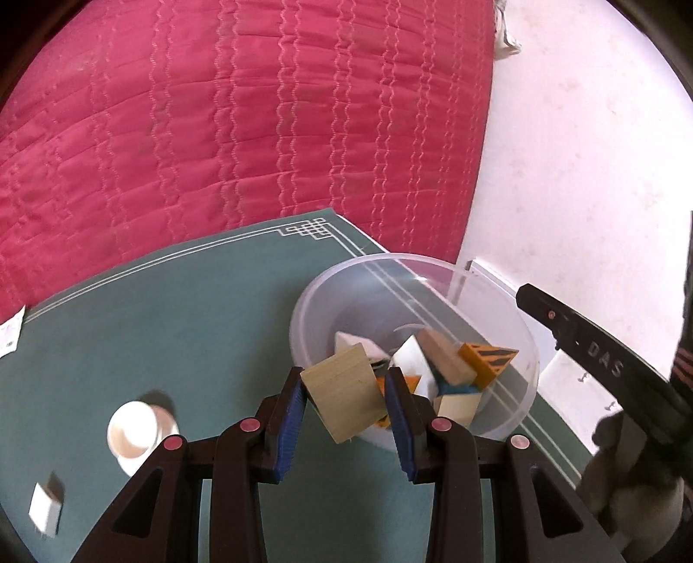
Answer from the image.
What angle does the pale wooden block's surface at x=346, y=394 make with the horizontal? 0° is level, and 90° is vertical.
43°.
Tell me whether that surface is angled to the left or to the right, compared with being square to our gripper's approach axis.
Right.
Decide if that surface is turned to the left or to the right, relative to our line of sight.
Right.
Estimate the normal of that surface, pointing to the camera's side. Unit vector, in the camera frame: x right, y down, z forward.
(0.25, -0.18, -0.95)
